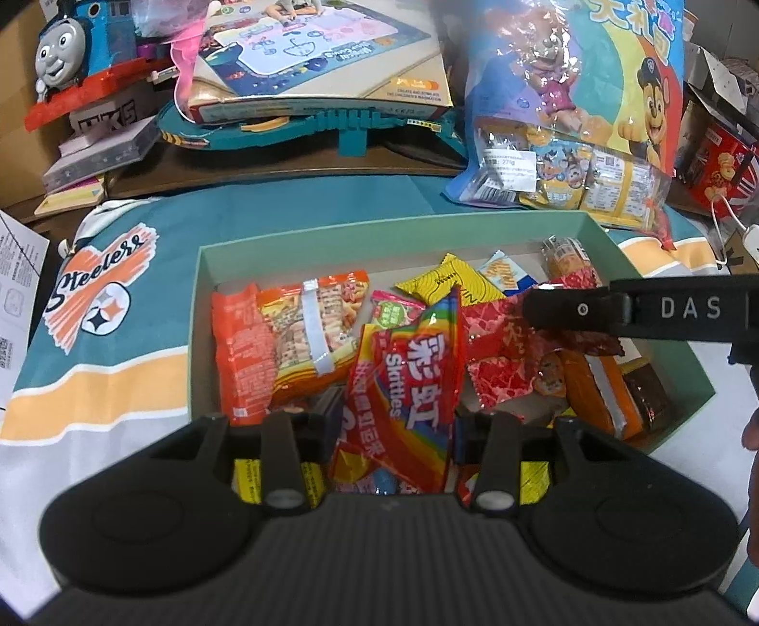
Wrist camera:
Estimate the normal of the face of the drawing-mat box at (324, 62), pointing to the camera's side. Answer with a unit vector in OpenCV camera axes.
[0.26, 0.07, -0.96]
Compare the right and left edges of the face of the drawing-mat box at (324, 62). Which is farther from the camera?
The right edge.
